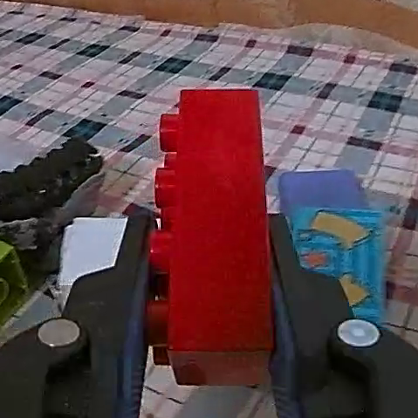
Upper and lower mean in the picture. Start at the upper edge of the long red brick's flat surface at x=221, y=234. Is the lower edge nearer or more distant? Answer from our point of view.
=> nearer
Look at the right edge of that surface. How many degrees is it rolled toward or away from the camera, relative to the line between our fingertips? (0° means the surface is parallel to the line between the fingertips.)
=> toward the camera by 1°
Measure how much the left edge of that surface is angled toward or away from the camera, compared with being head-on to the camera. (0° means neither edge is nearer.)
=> toward the camera by 1°
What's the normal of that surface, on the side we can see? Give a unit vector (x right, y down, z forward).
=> x=0.00, y=-0.51, z=-0.86
